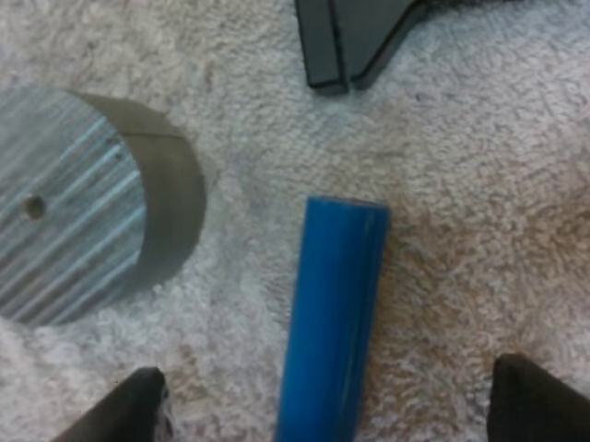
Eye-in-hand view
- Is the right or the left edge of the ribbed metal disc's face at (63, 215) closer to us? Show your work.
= Normal (right, down, forward): x=-0.24, y=0.08, z=-0.97
Result: right
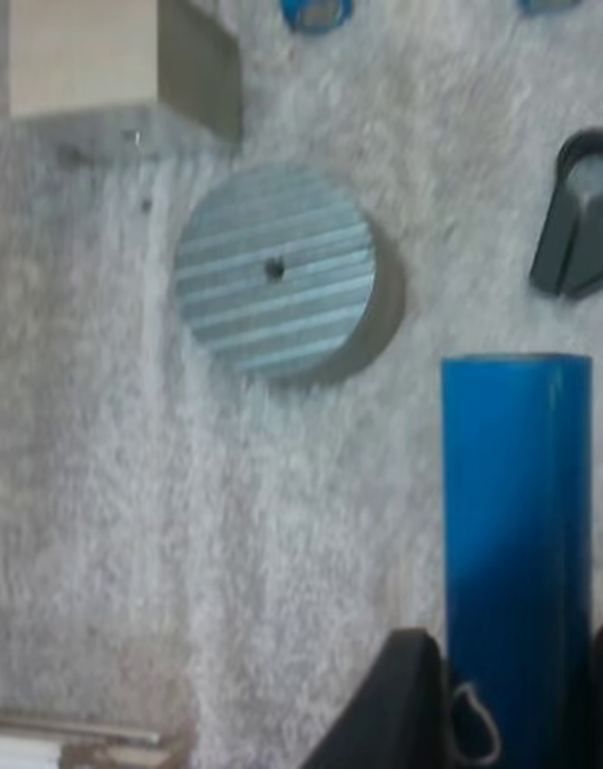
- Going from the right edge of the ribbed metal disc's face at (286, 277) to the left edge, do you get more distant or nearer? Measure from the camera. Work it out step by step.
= Normal (right, down, forward): x=-0.34, y=-0.08, z=-0.94
Result: more distant
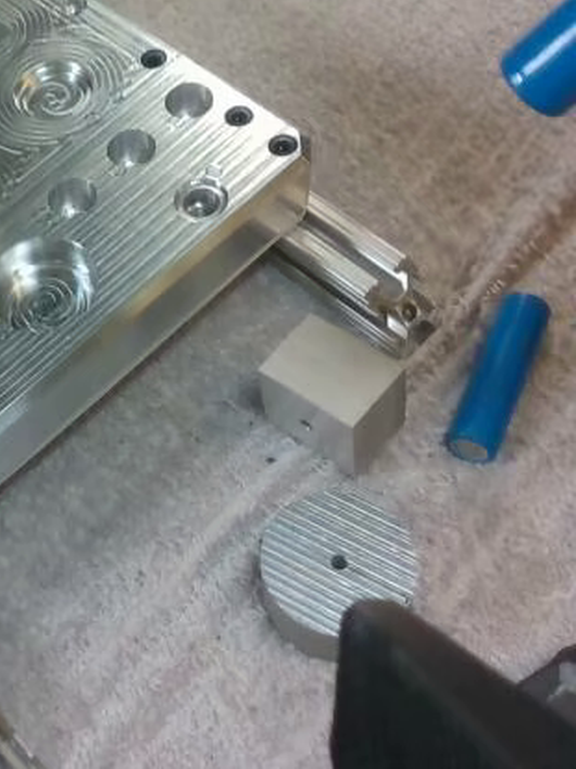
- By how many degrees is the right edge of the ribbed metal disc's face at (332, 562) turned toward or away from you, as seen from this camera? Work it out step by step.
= Normal (right, down, forward): x=0.00, y=-0.49, z=-0.87
Result: away by 2 degrees
